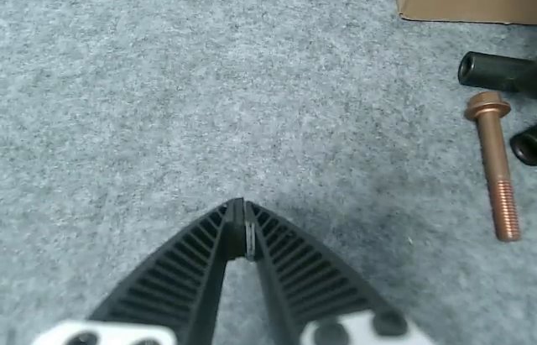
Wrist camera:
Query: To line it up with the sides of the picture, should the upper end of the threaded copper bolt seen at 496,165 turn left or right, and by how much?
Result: Turn it right by 11 degrees
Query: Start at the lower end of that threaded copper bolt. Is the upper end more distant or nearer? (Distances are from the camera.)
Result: More distant
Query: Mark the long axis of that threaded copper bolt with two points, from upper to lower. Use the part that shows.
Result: 481,92 and 511,241
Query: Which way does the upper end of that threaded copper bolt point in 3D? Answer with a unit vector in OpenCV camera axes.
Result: [0.07, -0.93, 0.37]
